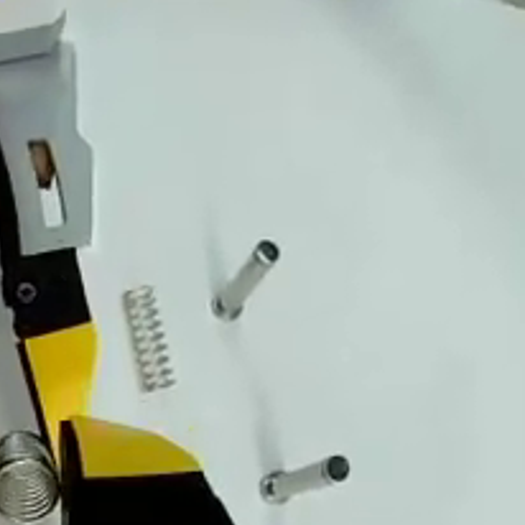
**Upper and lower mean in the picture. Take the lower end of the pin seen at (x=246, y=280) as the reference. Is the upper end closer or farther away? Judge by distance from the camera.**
closer

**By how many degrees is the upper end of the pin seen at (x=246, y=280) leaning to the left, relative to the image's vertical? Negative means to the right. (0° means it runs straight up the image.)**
-37

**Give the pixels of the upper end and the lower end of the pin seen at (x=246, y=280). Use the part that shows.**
(x=273, y=242) and (x=217, y=316)

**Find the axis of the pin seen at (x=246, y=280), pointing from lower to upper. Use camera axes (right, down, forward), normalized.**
(0.36, -0.46, -0.81)

